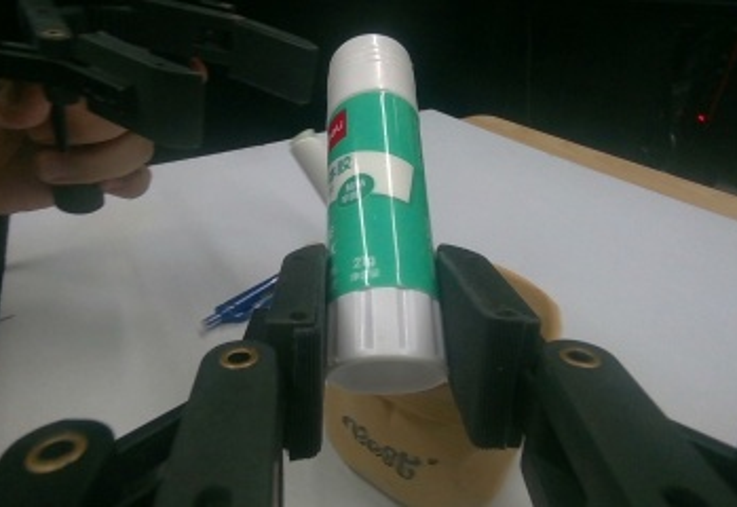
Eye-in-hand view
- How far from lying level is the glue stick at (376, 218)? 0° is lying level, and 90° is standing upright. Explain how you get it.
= Ends: upper (370, 34); lower (382, 392)
Axis, lower to upper (right, down, forward): x=-0.02, y=-0.88, z=0.48
Up: x=0.01, y=-0.84, z=-0.55
Result: 28 deg
